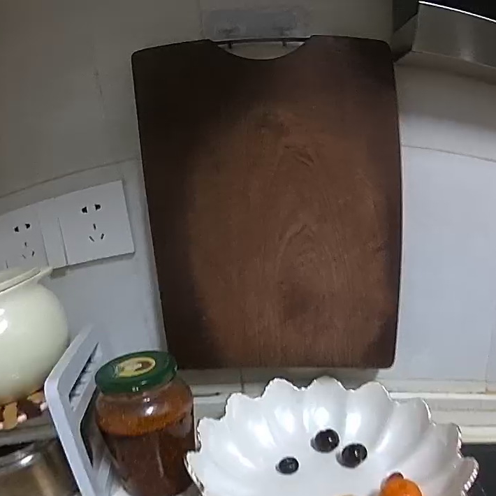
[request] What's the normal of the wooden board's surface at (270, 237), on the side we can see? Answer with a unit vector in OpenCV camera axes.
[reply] [-0.04, 0.14, -0.99]
